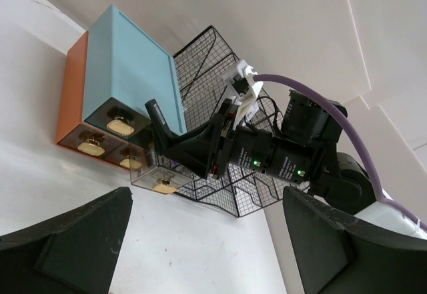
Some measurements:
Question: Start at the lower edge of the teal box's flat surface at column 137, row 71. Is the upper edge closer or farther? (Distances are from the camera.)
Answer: farther

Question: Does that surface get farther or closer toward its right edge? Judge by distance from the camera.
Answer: farther

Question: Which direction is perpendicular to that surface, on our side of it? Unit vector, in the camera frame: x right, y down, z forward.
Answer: x=0.81, y=-0.44, z=-0.39

